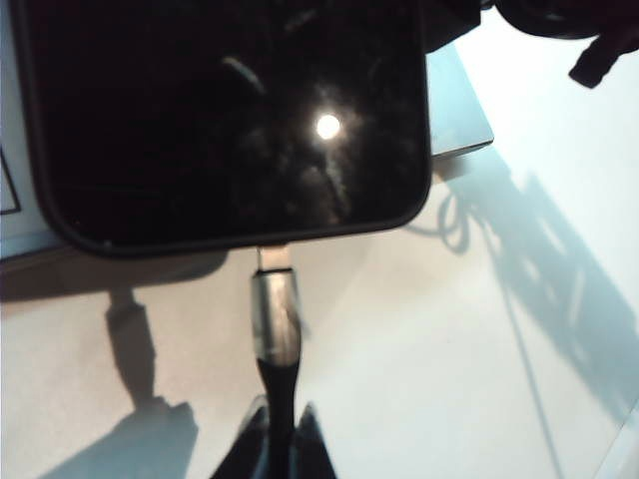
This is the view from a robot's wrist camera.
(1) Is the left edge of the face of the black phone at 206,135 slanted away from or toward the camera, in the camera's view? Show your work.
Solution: Normal (right, down, forward): x=0.44, y=0.10, z=-0.89
Result: toward
